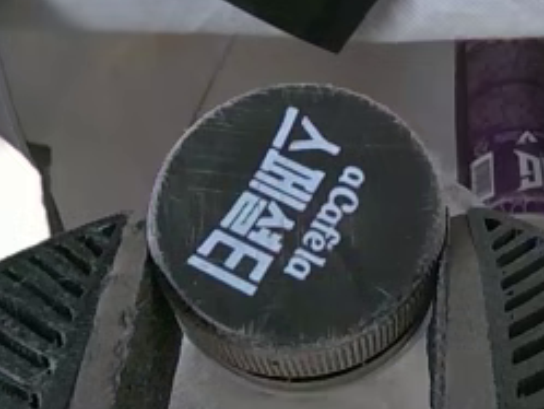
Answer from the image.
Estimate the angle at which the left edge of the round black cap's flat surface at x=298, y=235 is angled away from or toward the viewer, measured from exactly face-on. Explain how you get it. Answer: Normal (right, down, forward): (-0.12, -0.39, -0.91)
Result: 6° away from the viewer
